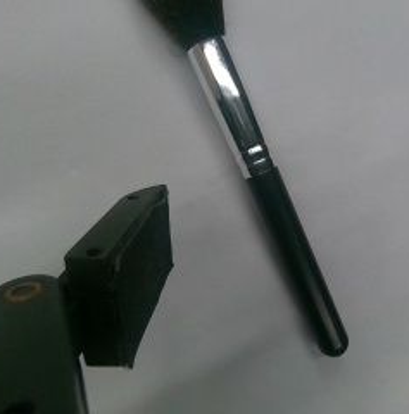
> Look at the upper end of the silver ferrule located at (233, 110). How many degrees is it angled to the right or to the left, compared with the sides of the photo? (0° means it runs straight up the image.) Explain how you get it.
Ends: upper (204, 40); lower (259, 174)
Result: 22 deg left
